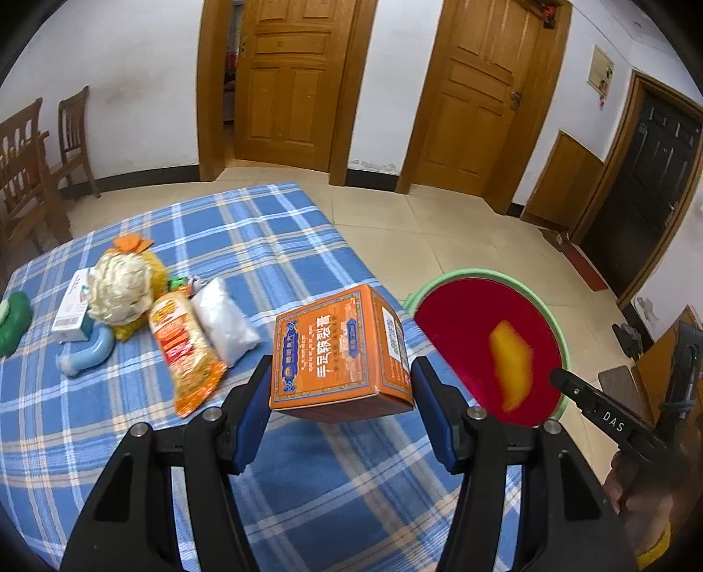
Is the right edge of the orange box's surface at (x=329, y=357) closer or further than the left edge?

Closer.

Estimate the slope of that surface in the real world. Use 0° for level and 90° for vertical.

36°.

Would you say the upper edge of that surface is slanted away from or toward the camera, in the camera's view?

Away from the camera.

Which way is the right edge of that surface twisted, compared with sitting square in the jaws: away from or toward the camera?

Toward the camera.

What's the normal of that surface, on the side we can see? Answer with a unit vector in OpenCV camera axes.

(-0.44, -0.52, -0.74)

